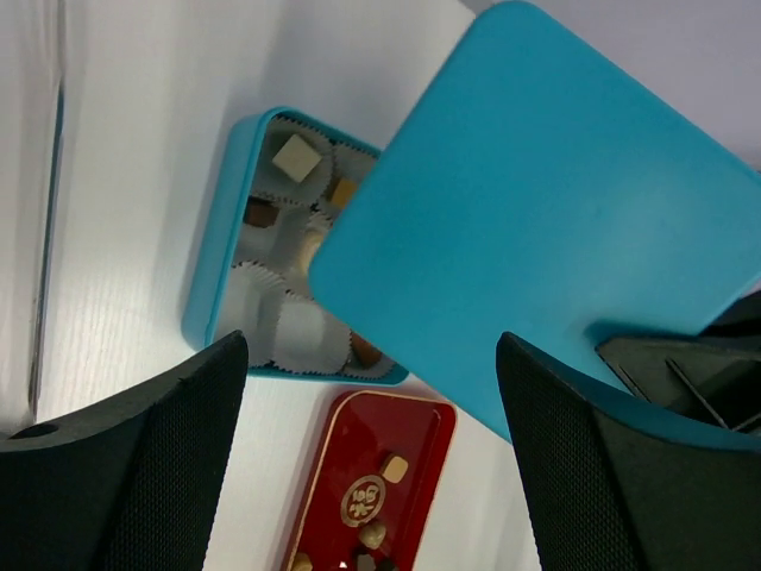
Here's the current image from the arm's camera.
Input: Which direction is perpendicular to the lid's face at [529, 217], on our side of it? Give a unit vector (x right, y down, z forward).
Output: (-0.21, 0.26, -0.94)
